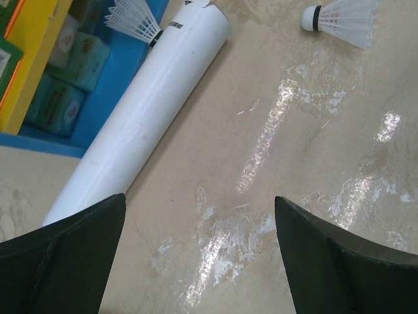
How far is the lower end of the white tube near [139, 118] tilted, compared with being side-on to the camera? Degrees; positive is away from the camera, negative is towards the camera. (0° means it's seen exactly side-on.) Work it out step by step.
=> Ends: lower [60, 233]; upper [217, 7]
Axis, upper to lower (right, down, forward): [-0.58, 0.82, 0.03]
Result: 4
